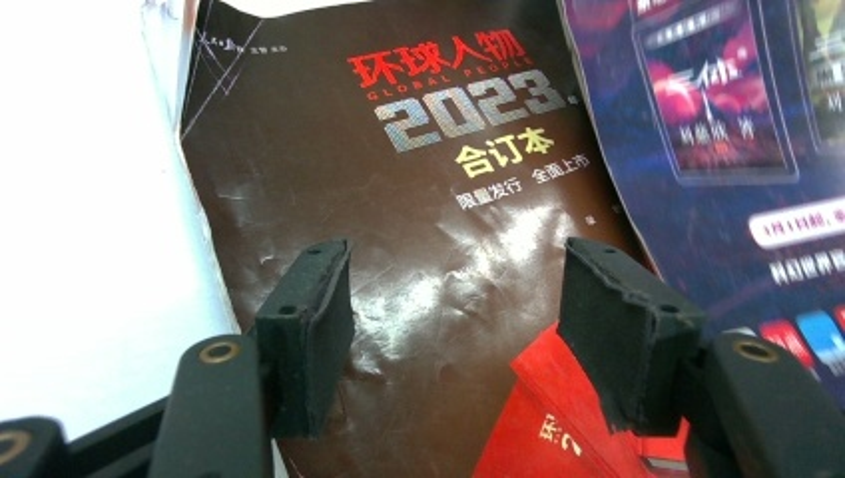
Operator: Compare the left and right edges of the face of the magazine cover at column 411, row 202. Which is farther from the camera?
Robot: right
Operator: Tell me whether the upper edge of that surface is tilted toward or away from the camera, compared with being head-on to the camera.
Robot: away
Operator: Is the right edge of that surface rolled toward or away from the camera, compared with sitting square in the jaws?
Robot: away
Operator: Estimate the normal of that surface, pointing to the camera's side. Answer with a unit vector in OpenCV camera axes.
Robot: [0.17, -0.47, -0.87]
